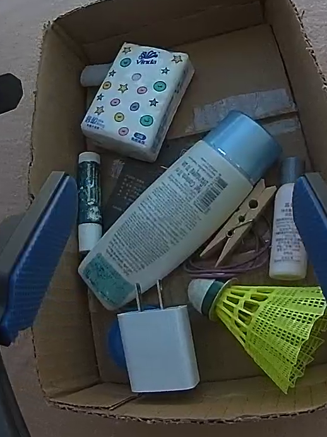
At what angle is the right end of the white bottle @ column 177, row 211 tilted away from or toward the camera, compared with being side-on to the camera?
4 degrees toward

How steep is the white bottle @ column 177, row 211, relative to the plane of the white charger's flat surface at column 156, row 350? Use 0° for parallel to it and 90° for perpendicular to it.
0 degrees

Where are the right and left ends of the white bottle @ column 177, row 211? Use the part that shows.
column 260, row 125 and column 91, row 293

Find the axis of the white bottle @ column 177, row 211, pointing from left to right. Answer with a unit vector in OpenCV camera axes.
x=0.70, y=-0.70, z=-0.11

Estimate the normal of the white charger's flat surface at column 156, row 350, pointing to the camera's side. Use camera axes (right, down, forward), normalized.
x=-0.29, y=-0.14, z=-0.95

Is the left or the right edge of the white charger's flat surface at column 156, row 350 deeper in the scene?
left

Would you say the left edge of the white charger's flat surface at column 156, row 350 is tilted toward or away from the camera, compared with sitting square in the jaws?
away

